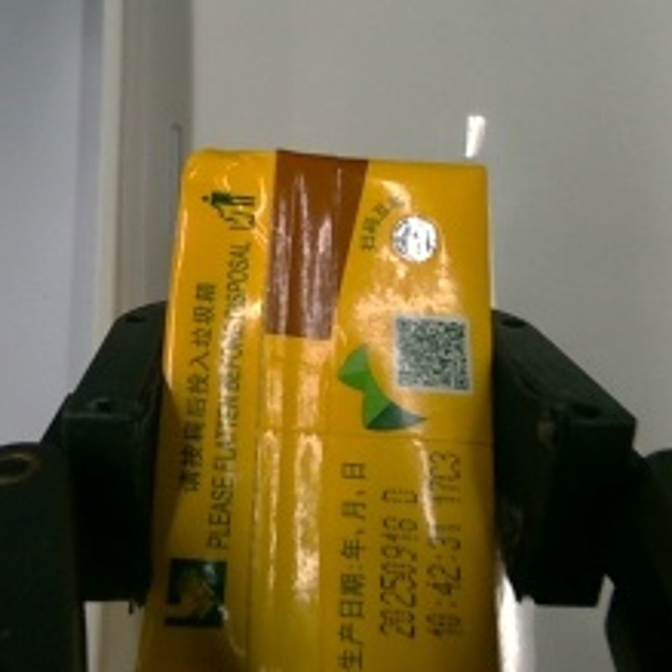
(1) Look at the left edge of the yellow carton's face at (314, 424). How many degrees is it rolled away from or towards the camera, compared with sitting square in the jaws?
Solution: Away from the camera by 1°.
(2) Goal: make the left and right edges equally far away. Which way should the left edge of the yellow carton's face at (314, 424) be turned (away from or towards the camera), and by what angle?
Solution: Turn it away from the camera by 5°.
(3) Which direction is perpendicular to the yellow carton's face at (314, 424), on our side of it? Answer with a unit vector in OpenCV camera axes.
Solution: (0.11, -0.24, -0.97)
